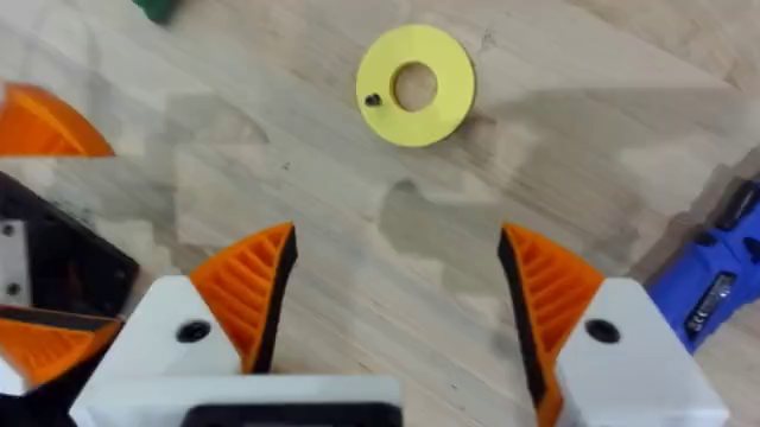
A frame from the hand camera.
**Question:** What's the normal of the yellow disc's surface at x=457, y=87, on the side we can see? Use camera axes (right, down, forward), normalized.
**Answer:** [-0.27, 0.21, -0.94]

